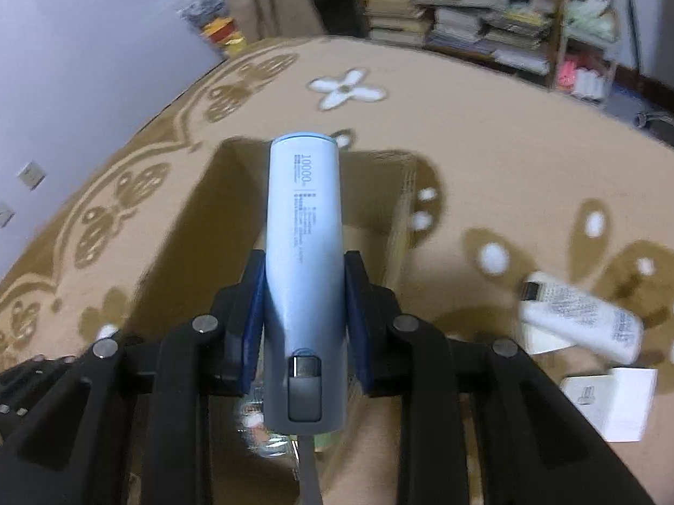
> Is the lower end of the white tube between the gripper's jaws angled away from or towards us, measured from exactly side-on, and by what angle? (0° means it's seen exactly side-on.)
towards by 13 deg
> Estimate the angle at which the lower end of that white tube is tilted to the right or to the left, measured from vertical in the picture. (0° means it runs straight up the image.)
0 deg
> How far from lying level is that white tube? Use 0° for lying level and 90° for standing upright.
10 deg
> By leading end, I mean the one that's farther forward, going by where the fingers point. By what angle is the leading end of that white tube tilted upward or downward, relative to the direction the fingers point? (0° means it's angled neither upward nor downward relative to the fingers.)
up by 46 deg
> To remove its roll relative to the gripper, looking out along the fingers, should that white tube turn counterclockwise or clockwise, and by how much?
0 deg
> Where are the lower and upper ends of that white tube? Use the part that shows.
(303, 435) and (305, 133)
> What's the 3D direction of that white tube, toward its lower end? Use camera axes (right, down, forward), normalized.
[0.03, 0.96, -0.28]
